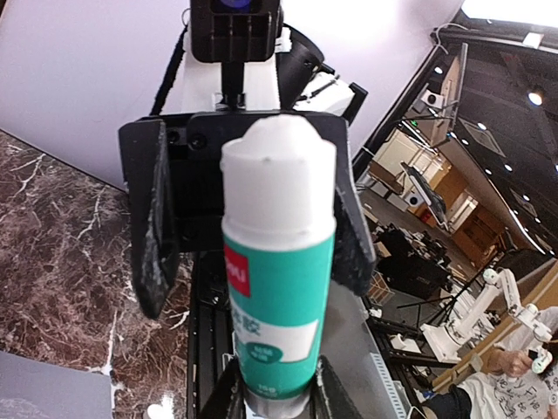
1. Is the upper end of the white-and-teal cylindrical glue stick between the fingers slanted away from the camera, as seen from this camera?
No
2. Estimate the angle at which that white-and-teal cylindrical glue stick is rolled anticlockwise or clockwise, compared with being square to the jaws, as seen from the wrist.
0°
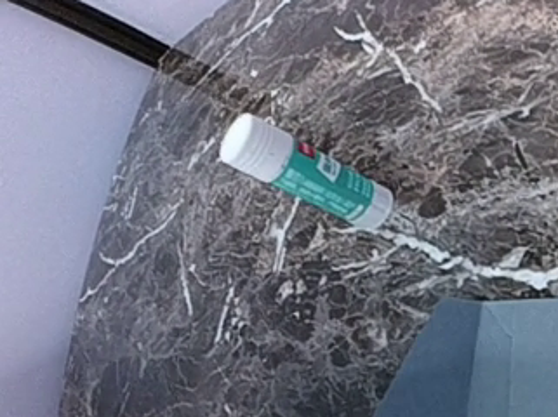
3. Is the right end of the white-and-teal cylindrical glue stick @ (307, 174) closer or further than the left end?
Further
